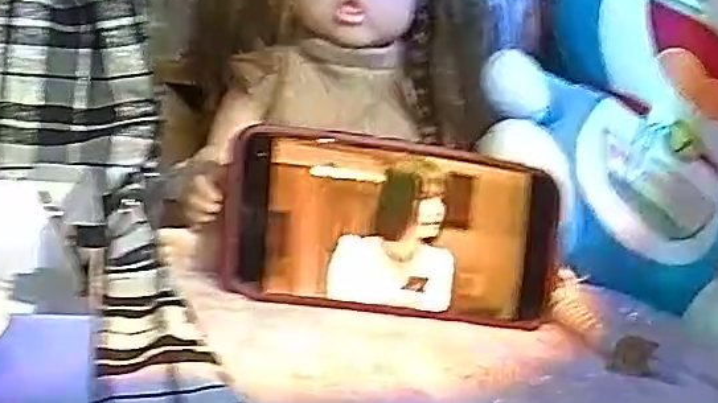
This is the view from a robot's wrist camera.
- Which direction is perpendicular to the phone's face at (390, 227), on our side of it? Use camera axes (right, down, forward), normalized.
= x=0.29, y=0.06, z=-0.96
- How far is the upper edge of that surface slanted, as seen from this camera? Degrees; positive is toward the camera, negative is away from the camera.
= 5
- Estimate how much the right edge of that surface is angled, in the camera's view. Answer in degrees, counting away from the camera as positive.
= 19
